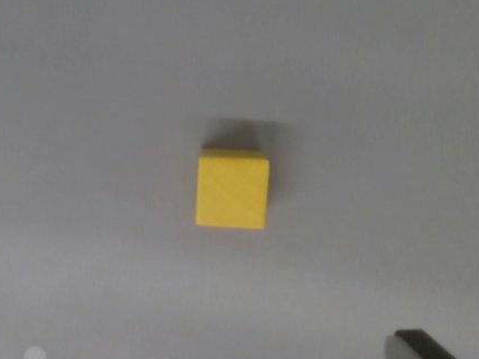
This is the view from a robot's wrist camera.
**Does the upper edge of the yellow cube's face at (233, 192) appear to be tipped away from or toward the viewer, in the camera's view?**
toward

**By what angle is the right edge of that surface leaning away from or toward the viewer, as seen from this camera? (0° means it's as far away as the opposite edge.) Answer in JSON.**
{"direction": "away", "degrees": 4}

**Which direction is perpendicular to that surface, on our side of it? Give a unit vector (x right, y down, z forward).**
[0.07, 0.19, -0.98]

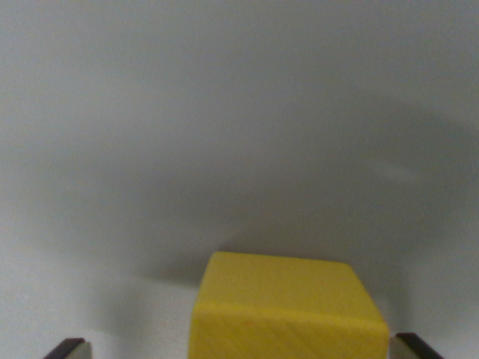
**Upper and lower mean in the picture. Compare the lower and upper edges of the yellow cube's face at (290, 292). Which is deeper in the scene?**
upper

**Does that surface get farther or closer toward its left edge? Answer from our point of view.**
closer

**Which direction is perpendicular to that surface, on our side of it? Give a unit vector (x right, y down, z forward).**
[0.09, -0.98, -0.15]

